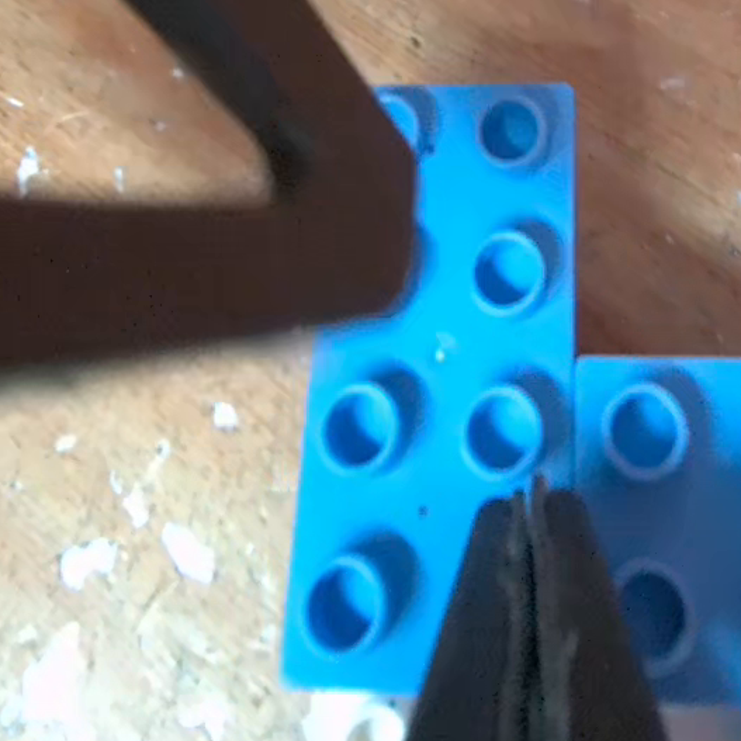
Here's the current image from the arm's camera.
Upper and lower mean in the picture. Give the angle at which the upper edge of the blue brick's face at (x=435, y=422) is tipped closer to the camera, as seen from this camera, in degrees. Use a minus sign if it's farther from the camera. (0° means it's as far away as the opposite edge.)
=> -7
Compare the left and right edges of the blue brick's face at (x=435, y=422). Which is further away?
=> Left
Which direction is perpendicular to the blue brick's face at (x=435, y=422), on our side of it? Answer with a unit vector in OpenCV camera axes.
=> x=-0.21, y=-0.17, z=-0.96
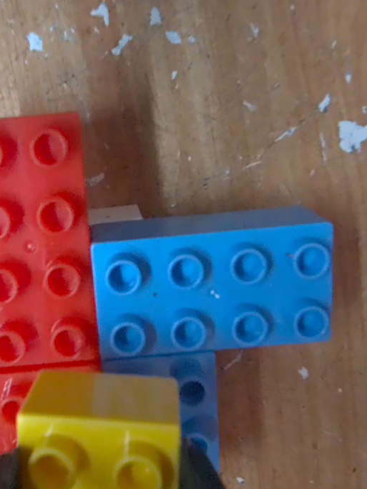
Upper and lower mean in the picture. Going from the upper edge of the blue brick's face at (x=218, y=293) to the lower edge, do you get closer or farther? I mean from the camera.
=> Farther
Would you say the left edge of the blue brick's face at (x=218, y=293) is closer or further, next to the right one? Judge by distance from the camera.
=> Closer
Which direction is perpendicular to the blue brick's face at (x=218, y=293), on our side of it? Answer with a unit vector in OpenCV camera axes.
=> x=0.21, y=0.23, z=-0.95
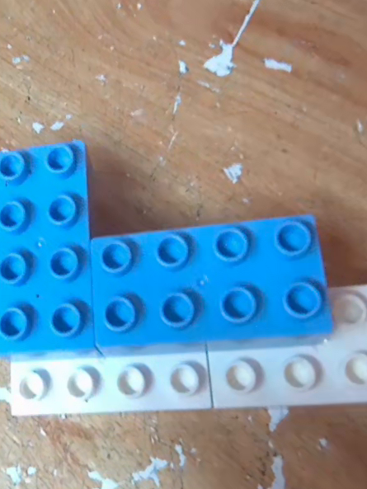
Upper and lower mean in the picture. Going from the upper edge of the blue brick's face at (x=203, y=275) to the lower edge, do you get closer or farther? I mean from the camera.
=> Closer
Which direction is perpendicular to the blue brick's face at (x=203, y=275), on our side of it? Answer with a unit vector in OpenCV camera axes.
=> x=-0.02, y=-0.29, z=-0.96
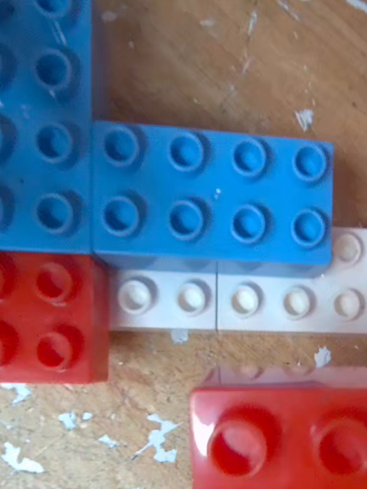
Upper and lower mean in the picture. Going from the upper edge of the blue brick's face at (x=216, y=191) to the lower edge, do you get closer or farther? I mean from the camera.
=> Closer
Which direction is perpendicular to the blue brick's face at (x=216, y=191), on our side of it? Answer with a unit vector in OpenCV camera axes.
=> x=-0.06, y=-0.22, z=-0.97
